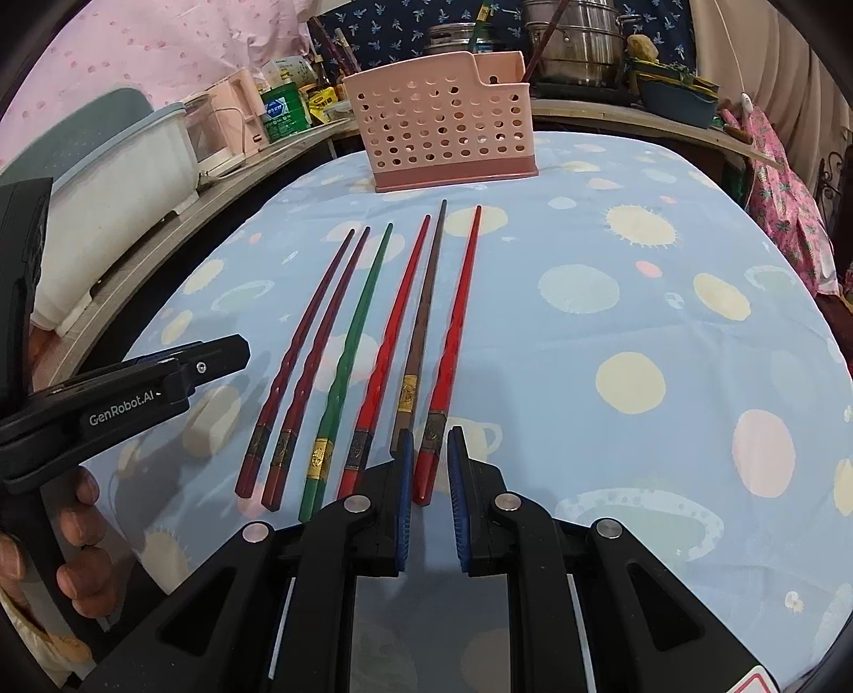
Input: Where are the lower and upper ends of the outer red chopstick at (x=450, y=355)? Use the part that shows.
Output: (x=417, y=505) and (x=479, y=205)
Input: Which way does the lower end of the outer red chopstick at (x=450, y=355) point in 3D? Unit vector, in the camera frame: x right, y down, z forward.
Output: x=-0.20, y=0.74, z=-0.64
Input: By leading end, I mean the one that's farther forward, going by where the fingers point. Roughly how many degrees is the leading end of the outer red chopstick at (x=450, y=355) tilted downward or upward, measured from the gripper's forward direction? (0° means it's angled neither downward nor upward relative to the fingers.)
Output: 37° up.
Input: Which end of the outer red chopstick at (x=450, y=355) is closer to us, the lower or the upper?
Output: Lower.
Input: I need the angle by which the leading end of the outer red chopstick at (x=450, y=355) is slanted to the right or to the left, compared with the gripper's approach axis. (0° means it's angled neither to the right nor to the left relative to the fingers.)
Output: 14° right.
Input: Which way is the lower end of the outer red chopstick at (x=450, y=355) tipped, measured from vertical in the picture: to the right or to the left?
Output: Left.
